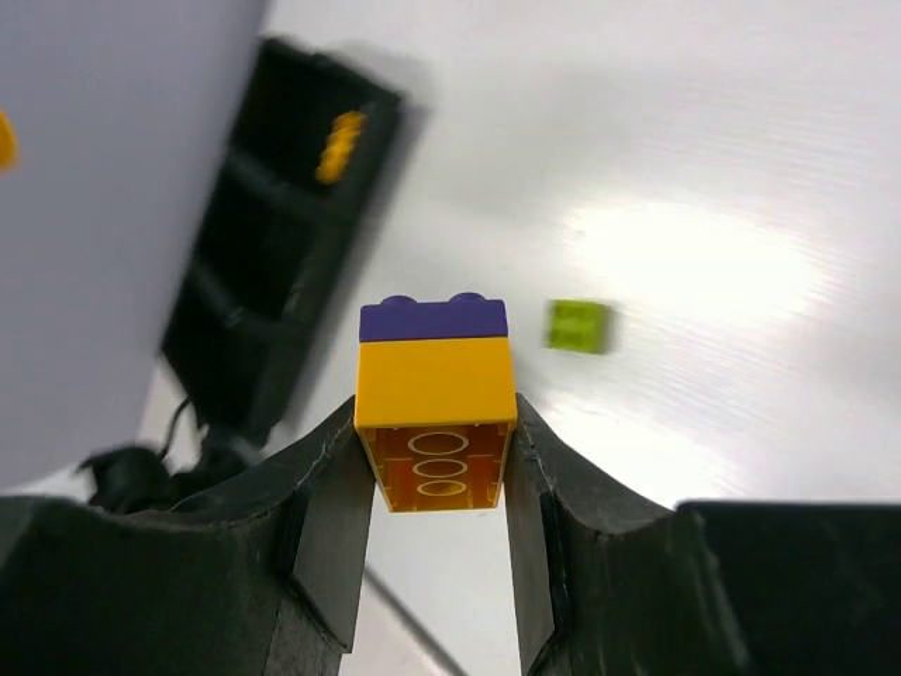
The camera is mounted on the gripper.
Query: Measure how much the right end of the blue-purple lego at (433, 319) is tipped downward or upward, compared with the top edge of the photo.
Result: Up by 3 degrees.
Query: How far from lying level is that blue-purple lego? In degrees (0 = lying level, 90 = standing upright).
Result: 46 degrees.
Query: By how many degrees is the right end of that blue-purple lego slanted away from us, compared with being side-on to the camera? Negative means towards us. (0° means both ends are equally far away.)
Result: 3
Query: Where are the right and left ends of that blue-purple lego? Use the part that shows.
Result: (507, 316) and (358, 323)
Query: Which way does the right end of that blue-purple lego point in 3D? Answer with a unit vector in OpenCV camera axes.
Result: x=1.00, y=-0.05, z=0.08
